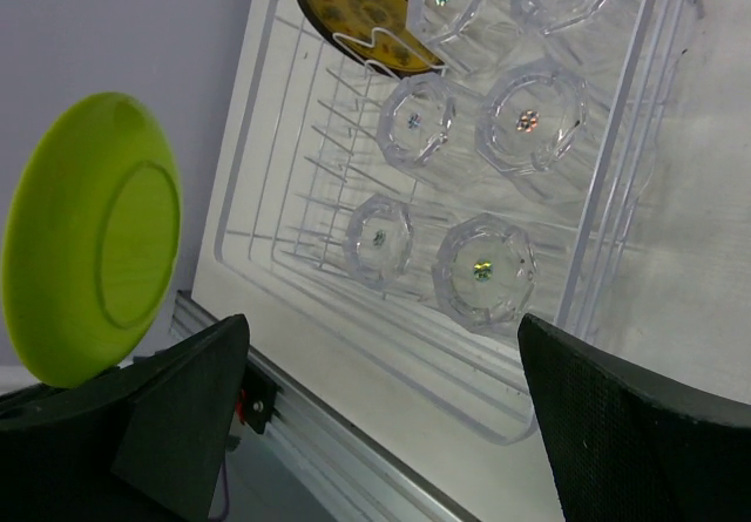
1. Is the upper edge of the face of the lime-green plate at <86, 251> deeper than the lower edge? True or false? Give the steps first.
Normal (right, down, forward): [0.98, 0.17, -0.08]
Result: false
